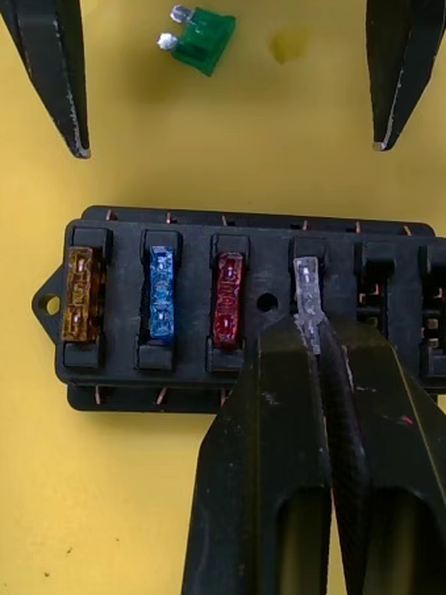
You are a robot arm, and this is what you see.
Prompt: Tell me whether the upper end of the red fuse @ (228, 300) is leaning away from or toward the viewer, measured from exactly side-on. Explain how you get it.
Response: Ends: upper (232, 252); lower (223, 349)
Axis, lower to upper (right, down, forward): (0.09, -0.98, 0.19)
Result: away

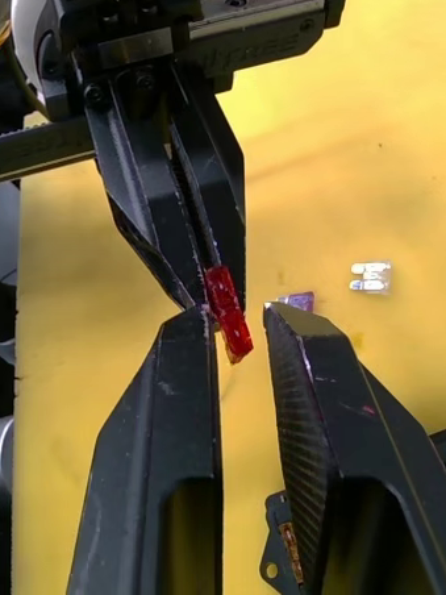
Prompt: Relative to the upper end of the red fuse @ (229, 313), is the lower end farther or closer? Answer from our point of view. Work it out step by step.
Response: Ends: lower (244, 360); upper (213, 266)
Axis, upper to lower (right, down, forward): (0.28, 0.85, -0.44)
Result: closer

